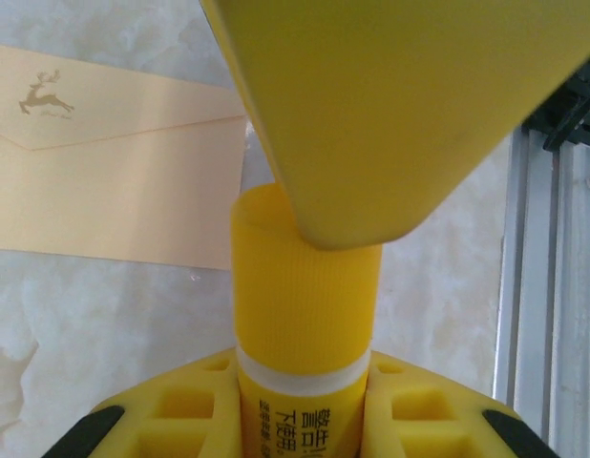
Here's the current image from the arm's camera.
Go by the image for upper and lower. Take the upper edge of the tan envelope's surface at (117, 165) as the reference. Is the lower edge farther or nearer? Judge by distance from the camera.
nearer
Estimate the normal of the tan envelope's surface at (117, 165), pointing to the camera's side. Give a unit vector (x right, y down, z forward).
x=0.24, y=-0.17, z=-0.96
